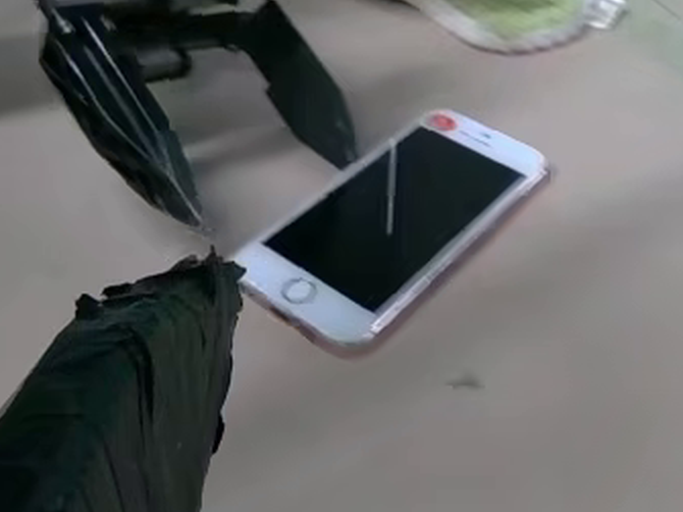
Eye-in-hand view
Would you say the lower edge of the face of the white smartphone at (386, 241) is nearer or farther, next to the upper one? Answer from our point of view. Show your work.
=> Normal (right, down, forward): [-0.03, -0.69, -0.73]
Result: nearer
